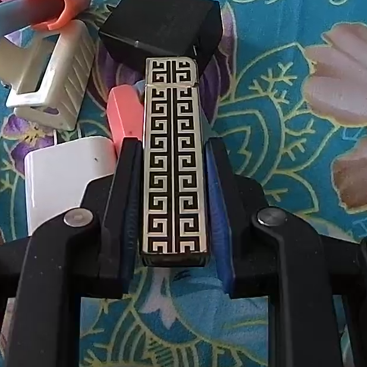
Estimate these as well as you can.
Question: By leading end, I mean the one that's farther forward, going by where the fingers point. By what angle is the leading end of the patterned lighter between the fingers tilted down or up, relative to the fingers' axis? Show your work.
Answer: Ends: upper (169,58); lower (175,266)
Axis, lower to upper (right, down, forward): (-0.04, -0.88, 0.48)
Fingers: (-0.04, -0.57, 0.82)
Result: 26 deg up

